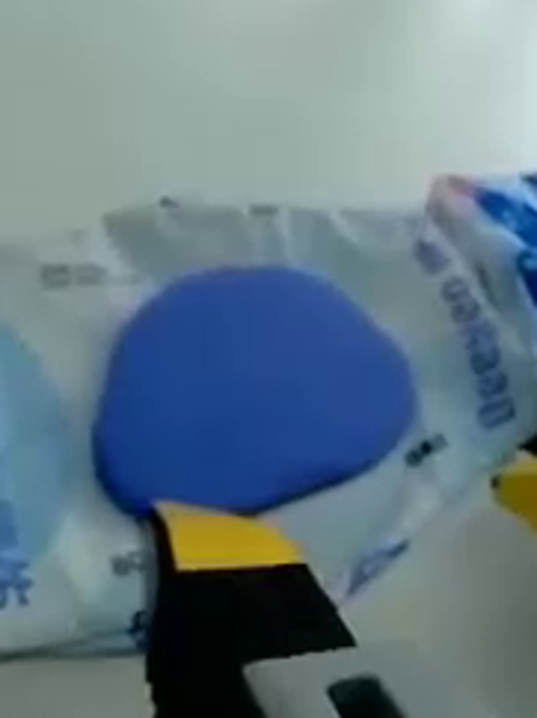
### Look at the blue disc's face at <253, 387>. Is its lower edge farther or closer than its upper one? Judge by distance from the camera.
closer

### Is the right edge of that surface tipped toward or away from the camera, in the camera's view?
away from the camera

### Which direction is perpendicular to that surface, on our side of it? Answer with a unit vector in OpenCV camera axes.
[0.45, -0.41, -0.79]

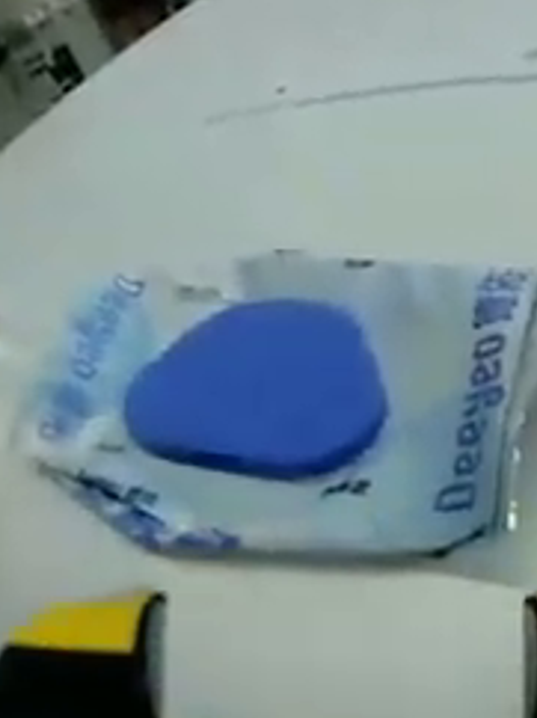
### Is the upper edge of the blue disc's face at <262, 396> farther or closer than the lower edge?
farther

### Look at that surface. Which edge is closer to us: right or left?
the right edge

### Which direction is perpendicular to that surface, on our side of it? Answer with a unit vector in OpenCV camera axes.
[-0.42, -0.62, -0.66]

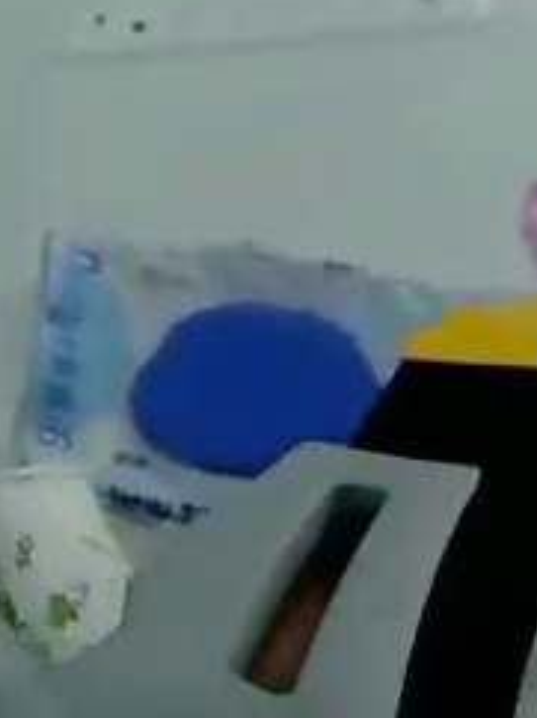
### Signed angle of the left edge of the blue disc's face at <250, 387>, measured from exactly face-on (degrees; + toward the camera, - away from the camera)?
-10

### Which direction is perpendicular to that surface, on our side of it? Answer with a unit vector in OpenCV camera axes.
[-0.15, -0.31, -0.94]

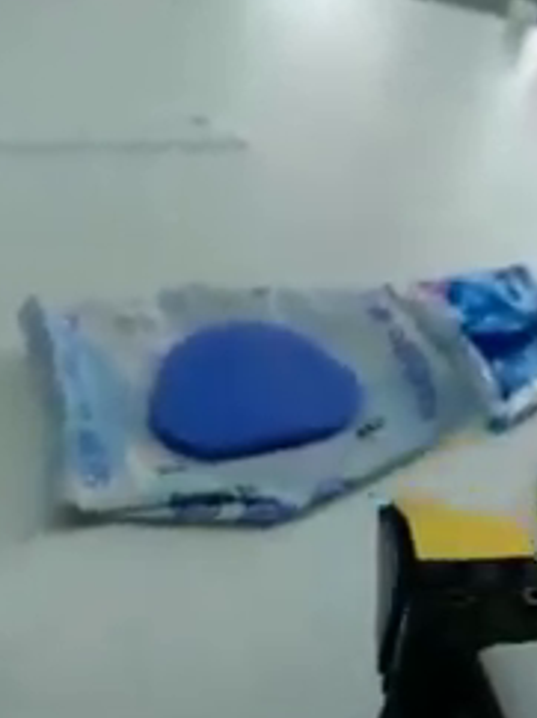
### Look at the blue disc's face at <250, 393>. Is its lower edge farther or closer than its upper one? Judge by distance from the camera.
closer

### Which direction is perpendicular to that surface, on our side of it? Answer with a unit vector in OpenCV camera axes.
[0.30, -0.62, -0.73]

